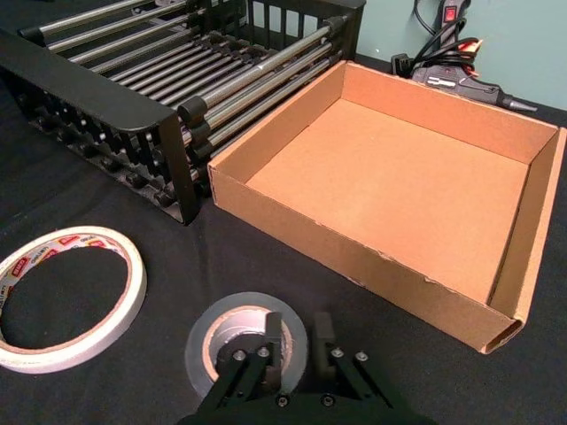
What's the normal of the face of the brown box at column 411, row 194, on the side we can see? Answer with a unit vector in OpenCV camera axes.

x=0.02, y=-0.68, z=-0.74

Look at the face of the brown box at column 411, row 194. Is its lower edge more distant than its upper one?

No.

